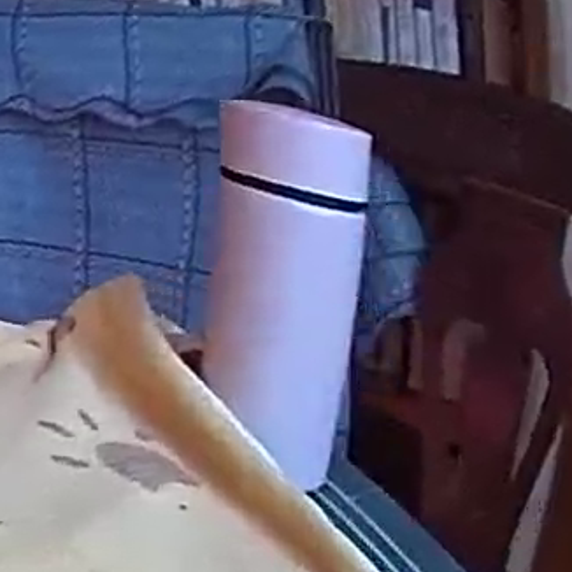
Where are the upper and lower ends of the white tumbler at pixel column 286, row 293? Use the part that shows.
column 284, row 103 and column 272, row 485
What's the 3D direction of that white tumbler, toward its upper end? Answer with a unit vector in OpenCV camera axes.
x=0.11, y=-0.97, z=-0.22
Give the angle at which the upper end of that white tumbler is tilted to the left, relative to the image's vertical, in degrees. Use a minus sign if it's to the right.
-2
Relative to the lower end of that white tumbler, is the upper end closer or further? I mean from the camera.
Closer.
